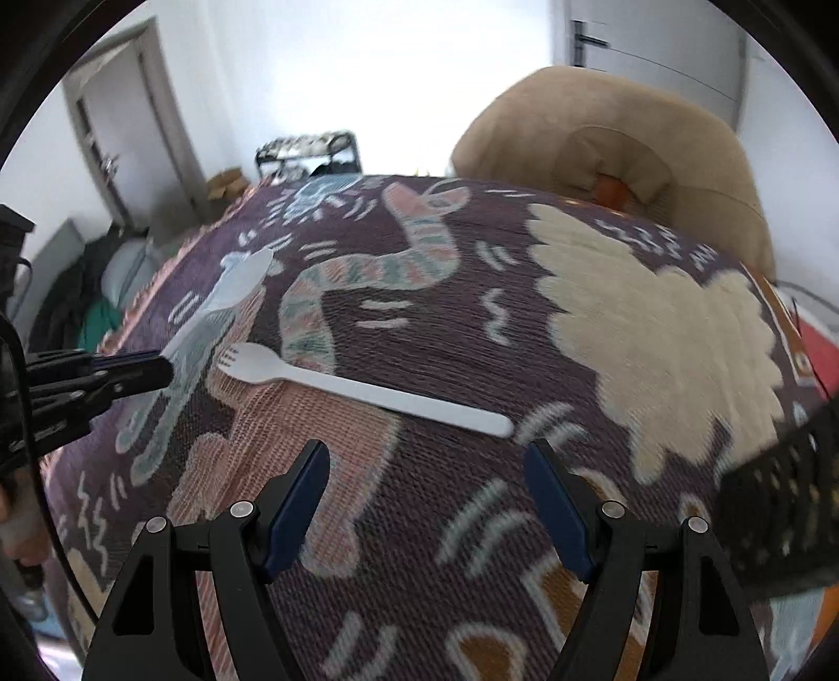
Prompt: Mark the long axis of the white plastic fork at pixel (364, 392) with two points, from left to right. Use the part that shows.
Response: (217, 351) and (513, 427)

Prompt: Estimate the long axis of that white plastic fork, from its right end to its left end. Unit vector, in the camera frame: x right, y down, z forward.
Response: x=-0.95, y=-0.19, z=0.24

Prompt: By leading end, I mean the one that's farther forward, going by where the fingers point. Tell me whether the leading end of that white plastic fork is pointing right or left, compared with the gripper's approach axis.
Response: Left.

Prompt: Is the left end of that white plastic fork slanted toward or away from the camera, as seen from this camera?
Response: Away.

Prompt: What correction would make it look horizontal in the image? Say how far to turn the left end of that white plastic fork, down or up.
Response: Turn it 15° down.

